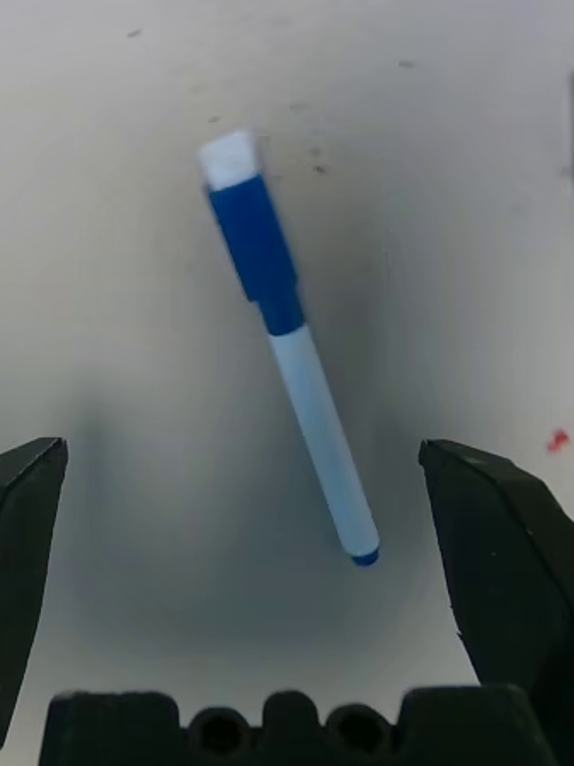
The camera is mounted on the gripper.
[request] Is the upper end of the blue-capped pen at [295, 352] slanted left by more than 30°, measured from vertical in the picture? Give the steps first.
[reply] Ends: upper [218, 139]; lower [369, 565]
Result: No.
